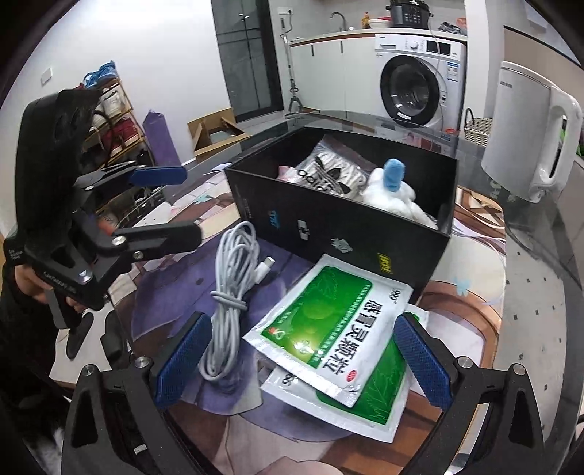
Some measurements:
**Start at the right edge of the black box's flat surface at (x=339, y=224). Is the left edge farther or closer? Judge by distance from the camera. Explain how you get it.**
Normal (right, down, forward): (-0.60, 0.59, -0.53)
Result: Farther.

